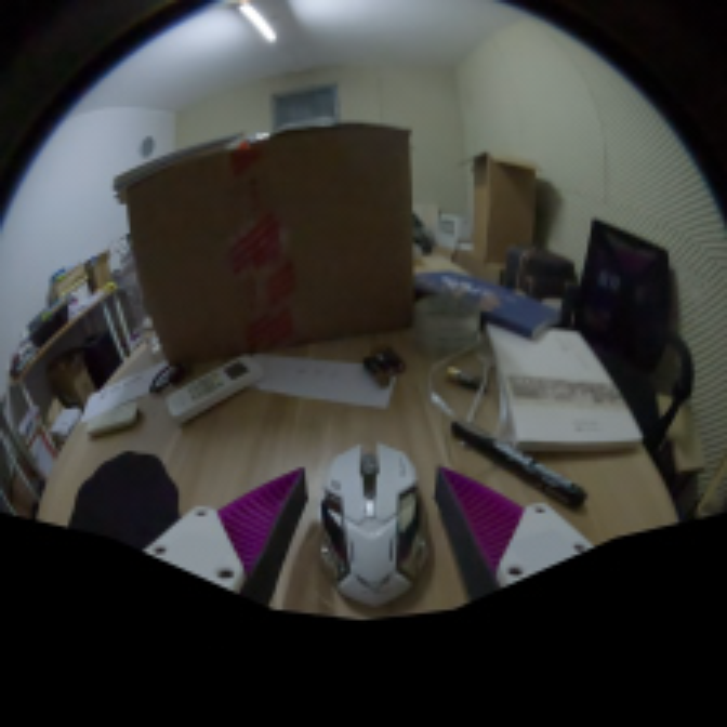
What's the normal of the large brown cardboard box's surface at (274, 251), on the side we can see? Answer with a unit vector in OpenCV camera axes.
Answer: x=0.20, y=0.53, z=-0.83
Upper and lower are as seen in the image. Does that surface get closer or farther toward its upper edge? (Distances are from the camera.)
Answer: closer
